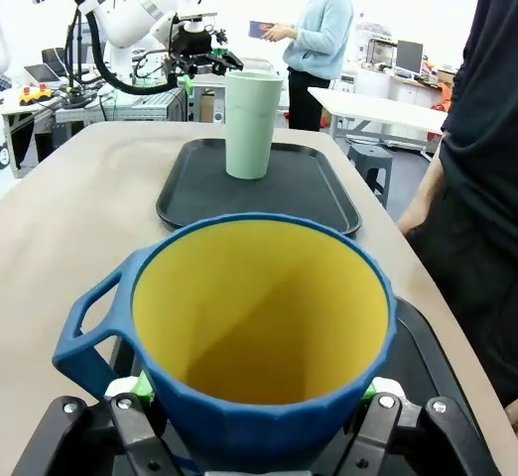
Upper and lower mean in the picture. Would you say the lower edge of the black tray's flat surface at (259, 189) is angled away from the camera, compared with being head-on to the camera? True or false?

False.

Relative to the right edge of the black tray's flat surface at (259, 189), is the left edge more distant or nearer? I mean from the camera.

Nearer.

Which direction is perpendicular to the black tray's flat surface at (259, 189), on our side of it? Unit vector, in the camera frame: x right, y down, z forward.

x=0.09, y=-0.84, z=-0.54

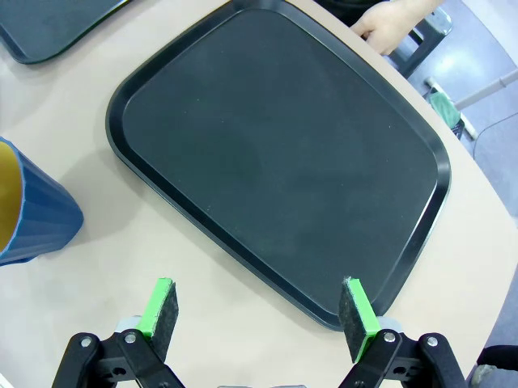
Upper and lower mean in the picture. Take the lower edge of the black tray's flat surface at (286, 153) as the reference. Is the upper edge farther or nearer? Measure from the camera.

Farther.

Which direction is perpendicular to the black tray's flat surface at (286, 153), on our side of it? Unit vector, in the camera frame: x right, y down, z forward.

x=0.21, y=-0.16, z=-0.96

